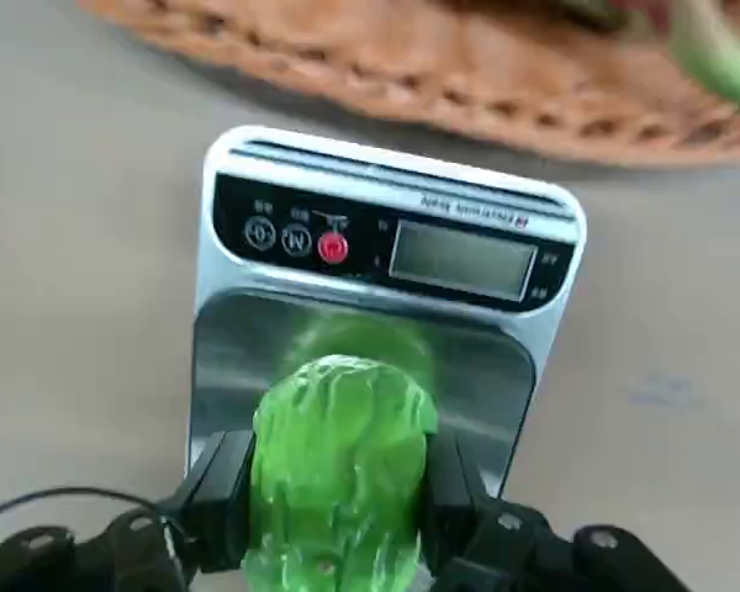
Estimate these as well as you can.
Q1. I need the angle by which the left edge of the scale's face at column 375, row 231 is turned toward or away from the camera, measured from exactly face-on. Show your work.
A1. Normal (right, down, forward): (-0.05, 0.22, -0.97)
Result: away by 2°

